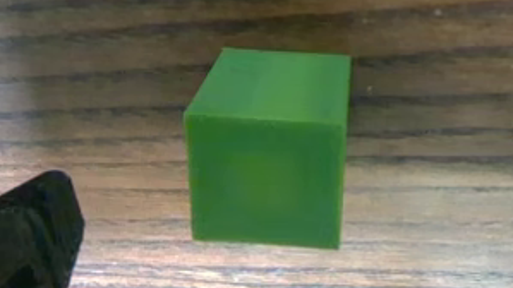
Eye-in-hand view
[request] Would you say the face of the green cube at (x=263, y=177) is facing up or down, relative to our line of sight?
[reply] Down.
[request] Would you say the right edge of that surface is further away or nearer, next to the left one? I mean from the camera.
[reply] Nearer.
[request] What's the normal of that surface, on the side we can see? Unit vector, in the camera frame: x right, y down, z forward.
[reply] [-0.18, 0.49, -0.85]
